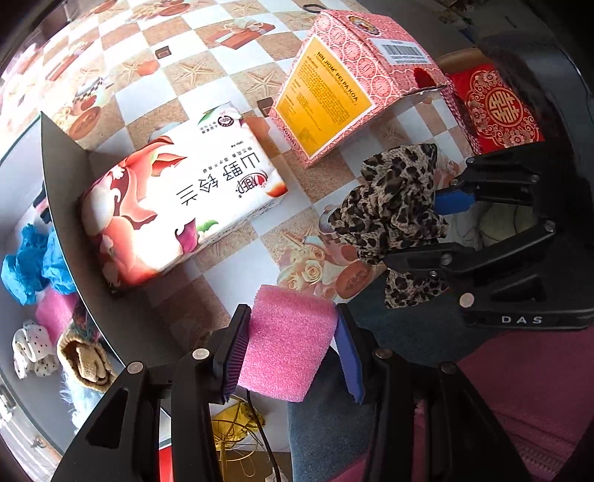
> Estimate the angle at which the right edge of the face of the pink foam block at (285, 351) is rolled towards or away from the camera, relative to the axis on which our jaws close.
Towards by 5°.
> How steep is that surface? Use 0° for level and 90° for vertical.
23°.
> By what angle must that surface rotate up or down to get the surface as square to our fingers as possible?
Turn it down by 4°.
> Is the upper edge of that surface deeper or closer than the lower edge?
Closer.
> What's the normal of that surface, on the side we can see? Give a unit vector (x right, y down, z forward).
(-0.06, 0.14, -0.99)
